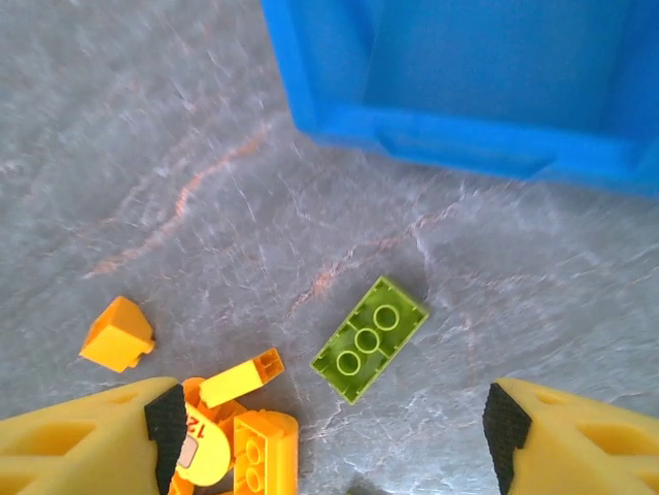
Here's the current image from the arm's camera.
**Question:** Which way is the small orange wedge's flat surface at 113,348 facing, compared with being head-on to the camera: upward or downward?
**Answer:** down

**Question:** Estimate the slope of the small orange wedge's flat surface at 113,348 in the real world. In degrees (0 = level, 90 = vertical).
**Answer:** 40 degrees

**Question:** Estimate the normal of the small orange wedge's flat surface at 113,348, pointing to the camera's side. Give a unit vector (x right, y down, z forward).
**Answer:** [0.17, 0.47, -0.86]

